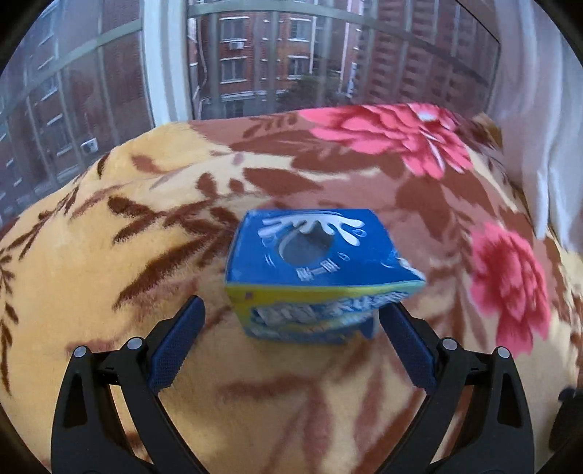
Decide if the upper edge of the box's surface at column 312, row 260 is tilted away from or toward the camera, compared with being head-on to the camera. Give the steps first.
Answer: Normal (right, down, forward): x=0.04, y=-0.69, z=-0.72
Result: Away
